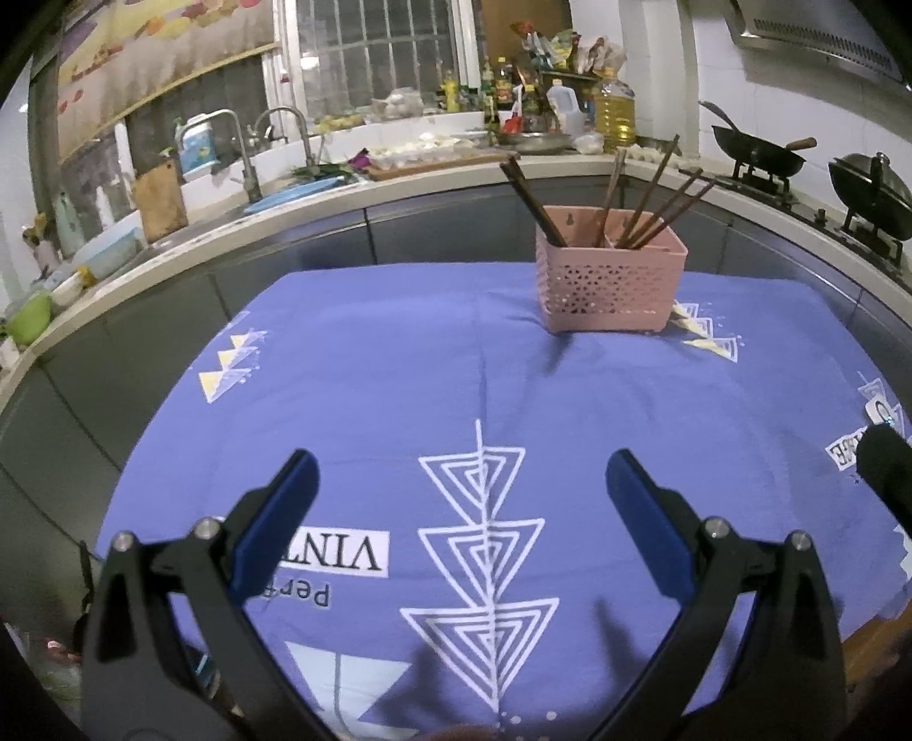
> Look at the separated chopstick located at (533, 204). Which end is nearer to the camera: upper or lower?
The upper end.
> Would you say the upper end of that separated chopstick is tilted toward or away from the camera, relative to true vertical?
Toward the camera.
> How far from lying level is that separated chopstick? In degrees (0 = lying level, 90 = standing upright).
51°.
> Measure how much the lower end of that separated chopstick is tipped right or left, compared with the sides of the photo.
Right by 33°.
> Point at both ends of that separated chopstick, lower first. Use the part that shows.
(561, 249) and (503, 161)
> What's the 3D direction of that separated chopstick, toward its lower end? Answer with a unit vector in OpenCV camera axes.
x=0.55, y=0.25, z=0.80
